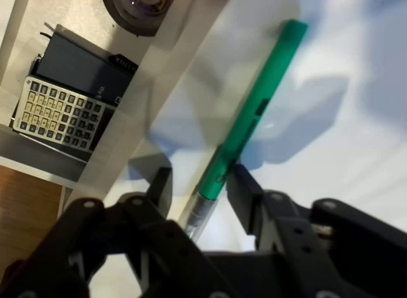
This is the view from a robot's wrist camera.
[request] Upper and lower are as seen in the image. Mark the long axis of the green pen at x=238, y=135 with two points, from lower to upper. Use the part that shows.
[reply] x=186, y=233 and x=299, y=21
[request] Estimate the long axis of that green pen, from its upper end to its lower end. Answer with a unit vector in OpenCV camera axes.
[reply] [-0.40, 0.84, 0.36]
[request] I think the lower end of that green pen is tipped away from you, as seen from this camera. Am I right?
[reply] yes
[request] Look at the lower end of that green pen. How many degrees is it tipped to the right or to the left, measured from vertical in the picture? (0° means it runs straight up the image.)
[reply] 28° left
